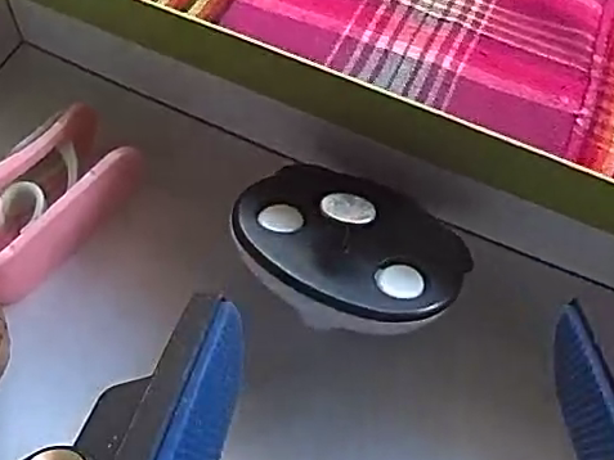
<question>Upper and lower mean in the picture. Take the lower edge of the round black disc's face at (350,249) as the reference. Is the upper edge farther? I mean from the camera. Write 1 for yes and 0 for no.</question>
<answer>1</answer>
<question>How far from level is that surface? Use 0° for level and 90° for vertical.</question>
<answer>21°</answer>
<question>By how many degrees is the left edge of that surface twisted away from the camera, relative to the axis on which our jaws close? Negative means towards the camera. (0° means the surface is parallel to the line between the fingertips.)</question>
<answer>-11</answer>
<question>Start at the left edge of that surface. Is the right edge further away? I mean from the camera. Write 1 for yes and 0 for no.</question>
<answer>1</answer>
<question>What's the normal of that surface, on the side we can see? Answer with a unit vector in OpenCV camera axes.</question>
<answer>x=0.13, y=-0.74, z=-0.66</answer>
